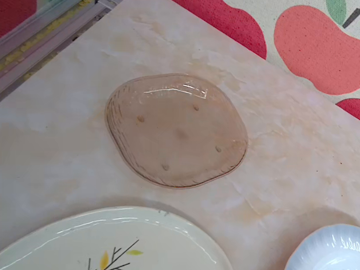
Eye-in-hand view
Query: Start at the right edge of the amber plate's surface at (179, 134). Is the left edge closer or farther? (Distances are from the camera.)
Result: Closer.
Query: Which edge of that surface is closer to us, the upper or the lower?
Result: The lower edge.
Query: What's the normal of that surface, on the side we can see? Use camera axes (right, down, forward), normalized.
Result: x=0.18, y=-0.49, z=-0.85
